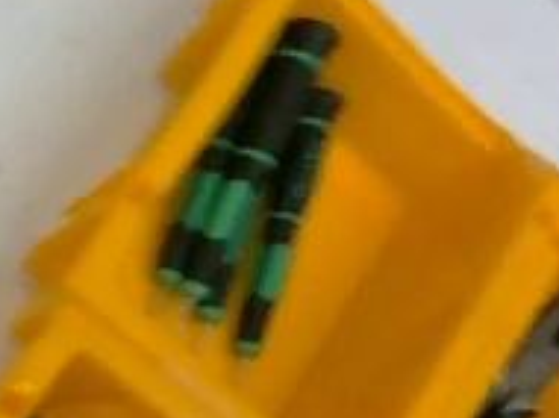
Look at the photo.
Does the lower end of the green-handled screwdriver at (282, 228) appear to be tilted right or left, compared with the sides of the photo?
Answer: left
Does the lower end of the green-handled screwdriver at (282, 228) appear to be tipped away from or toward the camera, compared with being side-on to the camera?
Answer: toward
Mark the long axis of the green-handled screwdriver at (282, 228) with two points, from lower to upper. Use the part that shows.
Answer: (244, 358) and (323, 88)
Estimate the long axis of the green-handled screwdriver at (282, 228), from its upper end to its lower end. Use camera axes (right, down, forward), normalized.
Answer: x=-0.24, y=0.92, z=-0.30
